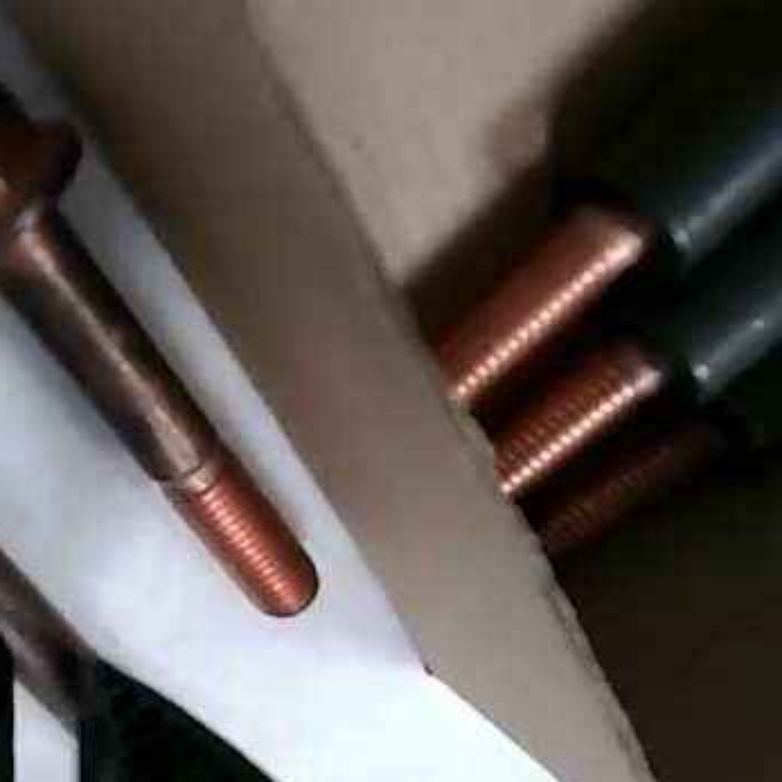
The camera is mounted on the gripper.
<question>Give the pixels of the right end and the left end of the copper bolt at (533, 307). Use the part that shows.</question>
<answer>(628, 217) and (446, 389)</answer>
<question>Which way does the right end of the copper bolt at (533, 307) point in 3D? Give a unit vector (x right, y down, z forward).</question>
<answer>[0.70, -0.71, -0.06]</answer>
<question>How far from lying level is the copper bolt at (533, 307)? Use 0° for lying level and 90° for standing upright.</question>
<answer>13 degrees</answer>
